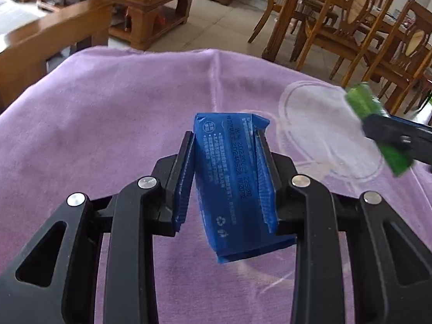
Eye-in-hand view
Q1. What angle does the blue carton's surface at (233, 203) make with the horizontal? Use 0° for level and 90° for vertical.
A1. 27°

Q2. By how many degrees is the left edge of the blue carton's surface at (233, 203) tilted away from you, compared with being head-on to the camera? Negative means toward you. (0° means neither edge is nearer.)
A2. -4

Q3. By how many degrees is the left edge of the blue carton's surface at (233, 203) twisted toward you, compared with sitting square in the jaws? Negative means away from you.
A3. 1

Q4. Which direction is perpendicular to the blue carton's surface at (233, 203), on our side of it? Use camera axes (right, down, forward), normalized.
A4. x=0.00, y=-0.20, z=-0.98

